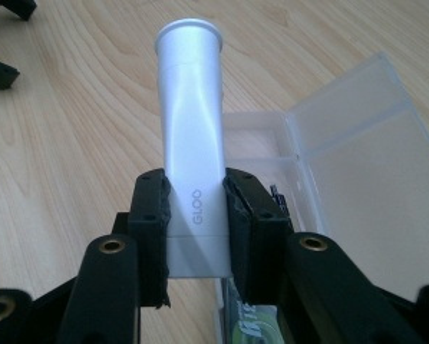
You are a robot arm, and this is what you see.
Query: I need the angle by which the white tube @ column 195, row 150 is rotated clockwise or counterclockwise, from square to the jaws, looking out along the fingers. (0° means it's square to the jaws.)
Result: counterclockwise by 2°
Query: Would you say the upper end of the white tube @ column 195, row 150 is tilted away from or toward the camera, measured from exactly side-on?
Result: away
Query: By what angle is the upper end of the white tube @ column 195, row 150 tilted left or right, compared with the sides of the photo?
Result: left by 3°
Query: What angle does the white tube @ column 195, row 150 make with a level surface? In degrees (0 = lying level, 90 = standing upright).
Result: 13°
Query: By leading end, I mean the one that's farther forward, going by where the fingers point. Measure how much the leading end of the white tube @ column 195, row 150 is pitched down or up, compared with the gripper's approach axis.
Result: up by 56°
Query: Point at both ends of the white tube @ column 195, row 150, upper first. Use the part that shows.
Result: column 188, row 19 and column 201, row 276
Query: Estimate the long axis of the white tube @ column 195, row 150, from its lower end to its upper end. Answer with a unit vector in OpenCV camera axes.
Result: x=-0.06, y=-0.96, z=0.27
